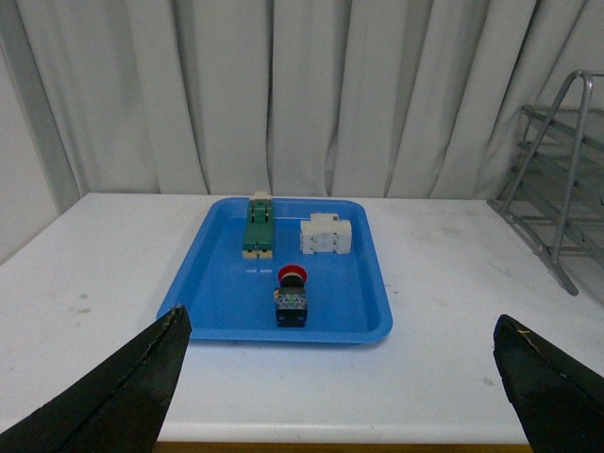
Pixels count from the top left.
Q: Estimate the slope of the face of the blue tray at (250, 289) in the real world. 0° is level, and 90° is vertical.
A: 0°
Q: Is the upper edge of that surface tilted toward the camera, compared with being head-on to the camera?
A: No
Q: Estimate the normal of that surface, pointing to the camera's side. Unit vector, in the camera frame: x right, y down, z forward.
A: [0.01, -0.86, -0.51]
